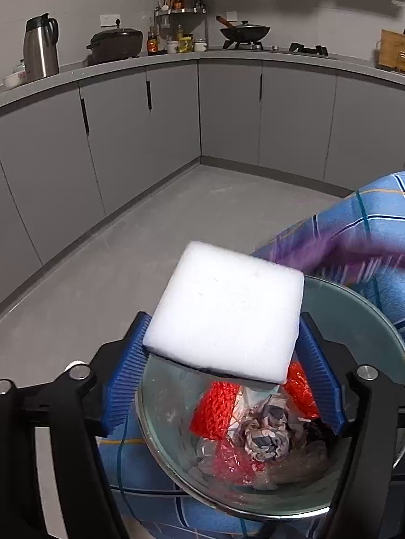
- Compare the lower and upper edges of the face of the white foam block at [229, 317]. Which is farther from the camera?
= Upper
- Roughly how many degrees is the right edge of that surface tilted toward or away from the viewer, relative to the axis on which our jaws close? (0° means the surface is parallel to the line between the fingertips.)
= 4 degrees away
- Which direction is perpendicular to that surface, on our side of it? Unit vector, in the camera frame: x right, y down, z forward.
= x=0.03, y=-0.52, z=-0.86
